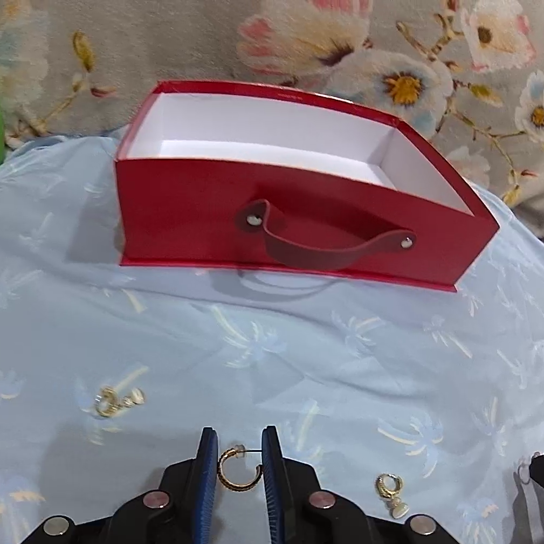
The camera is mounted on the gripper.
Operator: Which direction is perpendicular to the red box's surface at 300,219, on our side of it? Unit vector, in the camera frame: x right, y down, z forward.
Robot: [0.12, 0.71, -0.69]
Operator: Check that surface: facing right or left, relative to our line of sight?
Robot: Right.
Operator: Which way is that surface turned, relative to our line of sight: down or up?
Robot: Down.
